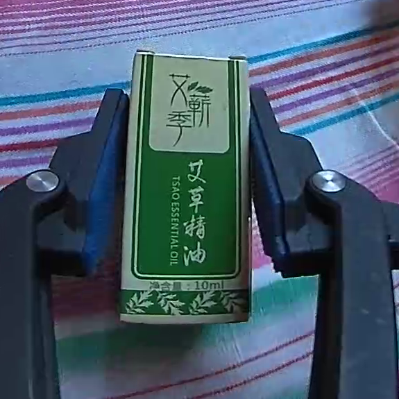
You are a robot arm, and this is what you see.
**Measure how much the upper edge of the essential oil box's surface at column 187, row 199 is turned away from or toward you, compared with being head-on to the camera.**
away by 5 degrees

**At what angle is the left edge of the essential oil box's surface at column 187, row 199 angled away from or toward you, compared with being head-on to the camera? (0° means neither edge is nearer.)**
toward by 6 degrees

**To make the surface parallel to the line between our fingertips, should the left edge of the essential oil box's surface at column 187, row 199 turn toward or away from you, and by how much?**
turn it away from me by 4 degrees

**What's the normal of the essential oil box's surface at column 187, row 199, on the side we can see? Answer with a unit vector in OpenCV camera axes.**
x=0.12, y=-0.09, z=-0.99

